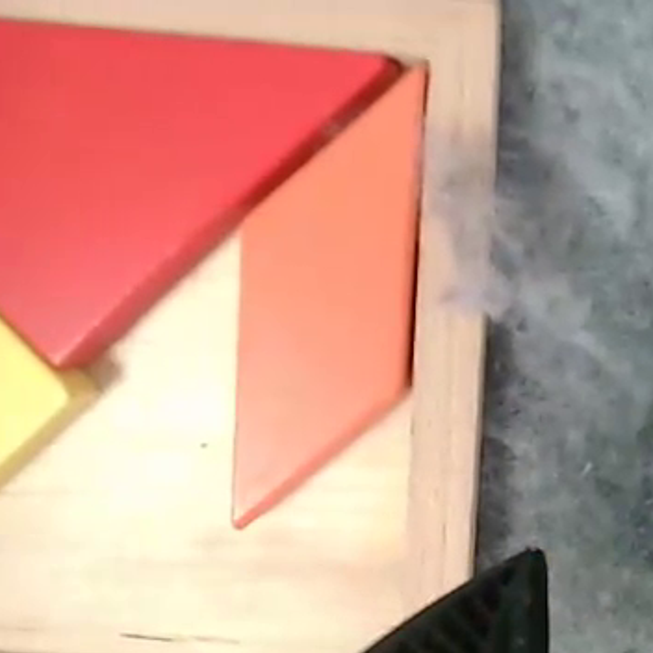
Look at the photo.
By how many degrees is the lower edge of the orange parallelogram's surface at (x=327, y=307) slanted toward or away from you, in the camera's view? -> Away by 2 degrees.
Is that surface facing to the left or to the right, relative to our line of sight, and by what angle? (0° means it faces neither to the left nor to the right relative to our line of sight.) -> Left by 16 degrees.
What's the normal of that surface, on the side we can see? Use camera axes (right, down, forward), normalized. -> [-0.28, 0.06, -0.96]
